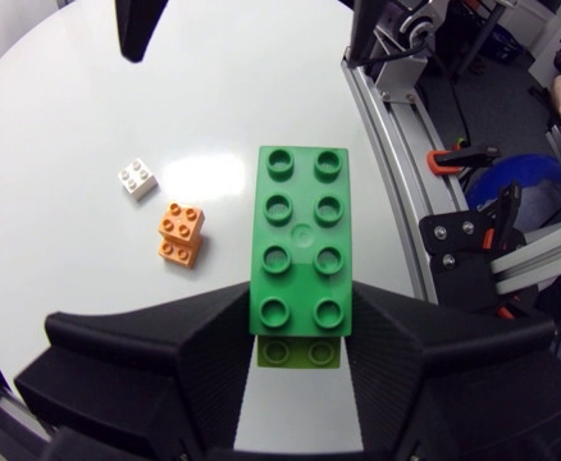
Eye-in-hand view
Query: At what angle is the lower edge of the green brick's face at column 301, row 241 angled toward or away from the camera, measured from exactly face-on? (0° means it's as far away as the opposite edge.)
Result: 13° toward the camera
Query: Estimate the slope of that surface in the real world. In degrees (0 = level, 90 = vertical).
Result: 8°
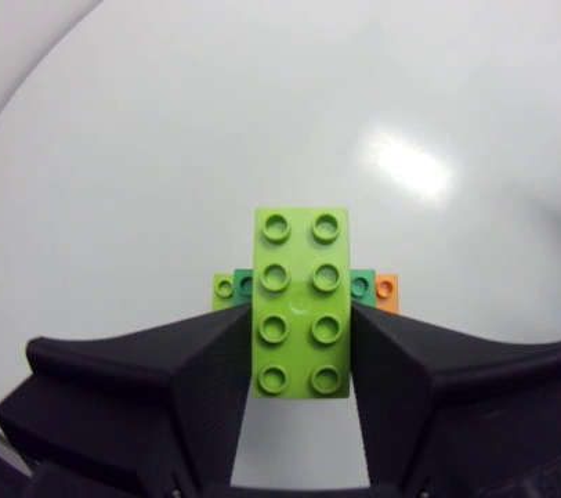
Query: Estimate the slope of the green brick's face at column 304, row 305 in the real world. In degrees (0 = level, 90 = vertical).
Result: 5°
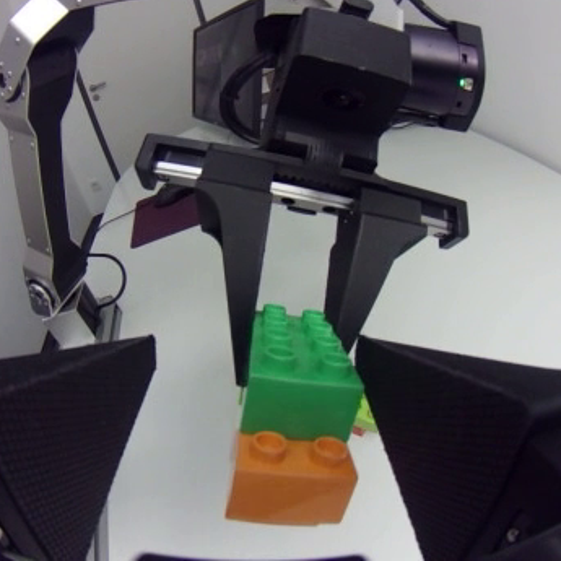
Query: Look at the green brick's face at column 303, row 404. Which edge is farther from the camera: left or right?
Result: the right edge
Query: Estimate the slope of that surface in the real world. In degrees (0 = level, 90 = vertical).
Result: 59°
